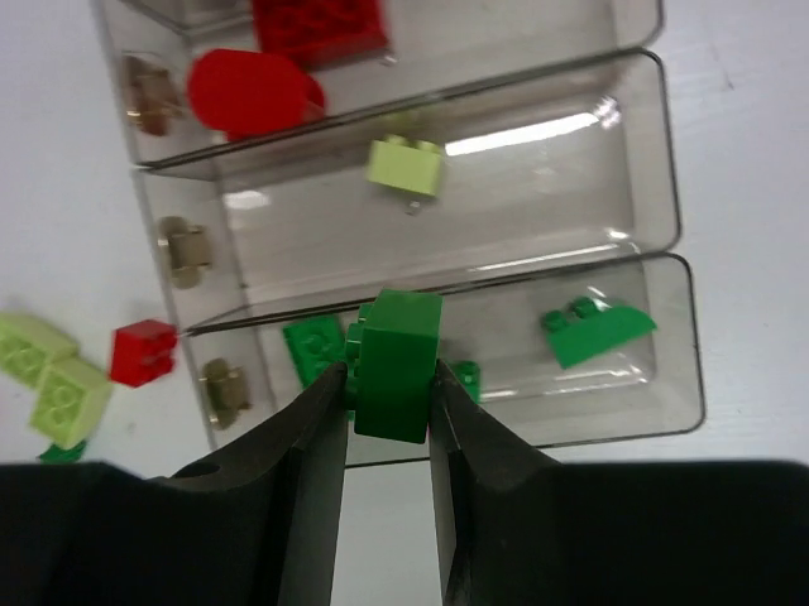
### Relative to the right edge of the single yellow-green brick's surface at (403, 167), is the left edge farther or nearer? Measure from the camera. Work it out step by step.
Normal (right, down, forward): x=-0.20, y=0.12, z=-0.97
Result: Farther.

